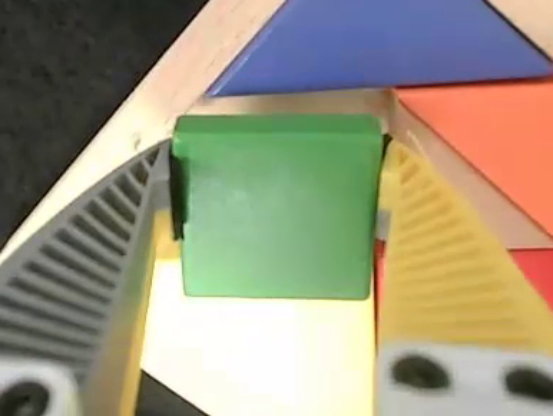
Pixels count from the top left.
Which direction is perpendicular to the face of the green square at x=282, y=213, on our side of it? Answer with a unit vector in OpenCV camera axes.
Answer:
(0.01, 0.52, -0.85)
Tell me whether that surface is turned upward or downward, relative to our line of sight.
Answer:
down
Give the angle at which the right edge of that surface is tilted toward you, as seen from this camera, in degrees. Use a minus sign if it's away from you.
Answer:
-1
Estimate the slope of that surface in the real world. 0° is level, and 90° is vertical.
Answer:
1°
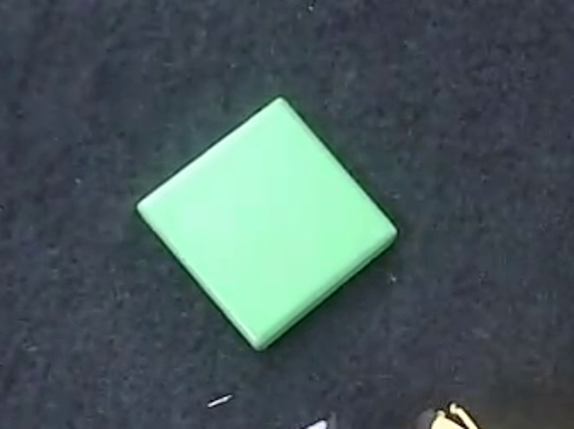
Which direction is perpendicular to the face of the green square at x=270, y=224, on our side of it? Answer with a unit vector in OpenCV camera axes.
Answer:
(-0.03, -0.27, -0.96)
